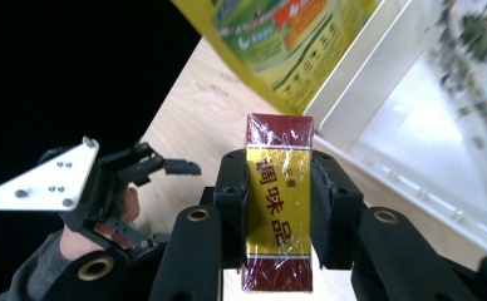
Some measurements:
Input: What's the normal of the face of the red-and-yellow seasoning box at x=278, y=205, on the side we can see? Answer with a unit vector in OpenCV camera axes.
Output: [-0.03, -0.11, -0.99]
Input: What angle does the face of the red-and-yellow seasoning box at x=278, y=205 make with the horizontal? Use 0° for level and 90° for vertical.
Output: 40 deg
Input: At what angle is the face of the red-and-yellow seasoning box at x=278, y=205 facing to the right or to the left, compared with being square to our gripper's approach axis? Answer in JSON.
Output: {"direction": "left", "degrees": 1}
